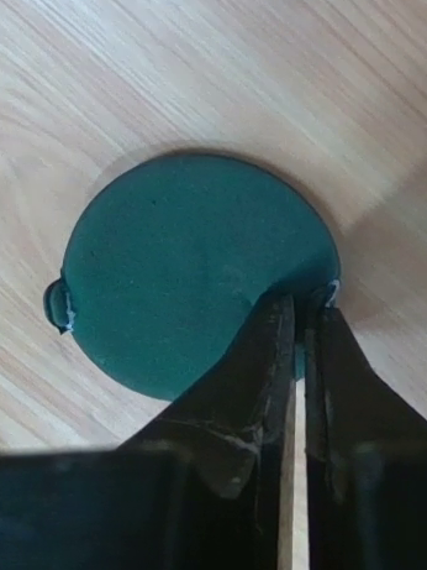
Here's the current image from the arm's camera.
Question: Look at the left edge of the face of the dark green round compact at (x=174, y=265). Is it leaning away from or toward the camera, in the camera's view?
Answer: Away

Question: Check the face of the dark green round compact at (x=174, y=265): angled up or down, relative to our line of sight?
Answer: Down

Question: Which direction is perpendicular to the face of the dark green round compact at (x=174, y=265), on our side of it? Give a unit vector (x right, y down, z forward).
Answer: (-0.24, 0.40, -0.89)

